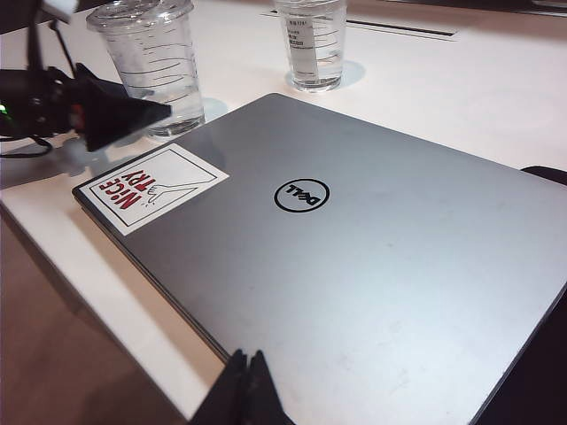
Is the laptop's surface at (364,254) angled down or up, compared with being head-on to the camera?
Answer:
up
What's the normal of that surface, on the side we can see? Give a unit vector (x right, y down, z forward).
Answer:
x=-0.13, y=-0.77, z=-0.63
